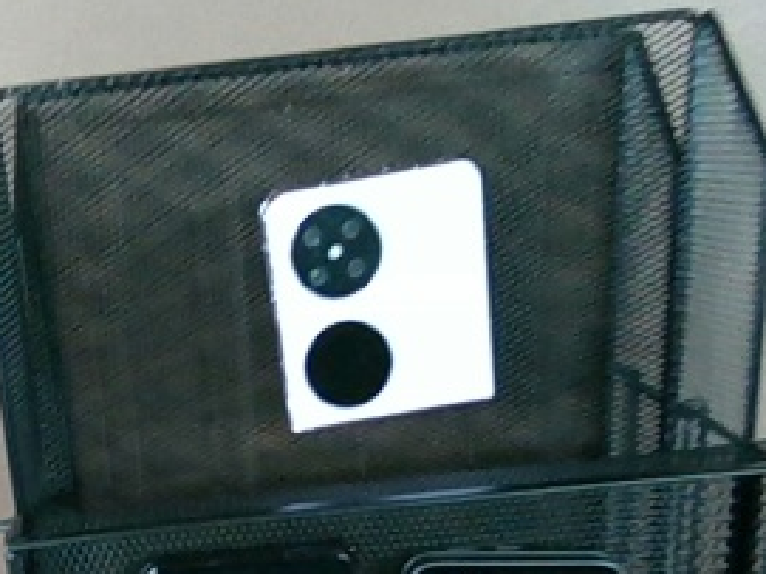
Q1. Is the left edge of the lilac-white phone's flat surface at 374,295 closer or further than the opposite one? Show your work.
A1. Normal (right, down, forward): x=0.22, y=0.10, z=-0.97
Result: closer

